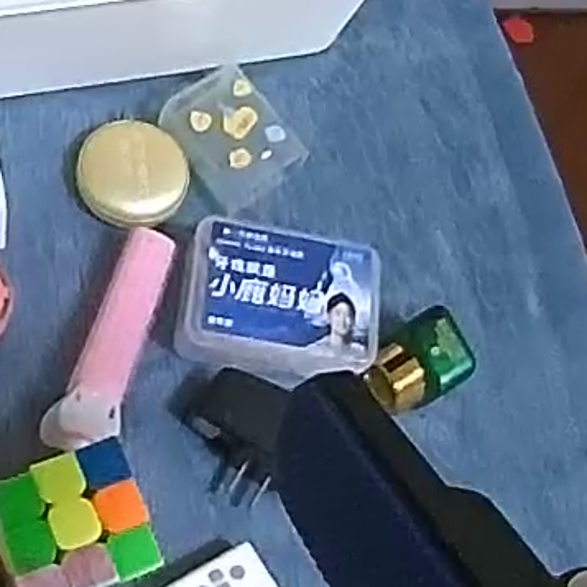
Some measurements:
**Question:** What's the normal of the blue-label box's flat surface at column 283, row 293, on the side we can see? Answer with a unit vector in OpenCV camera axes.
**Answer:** x=0.33, y=-0.36, z=-0.87

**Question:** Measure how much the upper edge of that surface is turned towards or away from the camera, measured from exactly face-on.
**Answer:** away by 23 degrees

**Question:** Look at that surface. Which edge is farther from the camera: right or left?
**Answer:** right

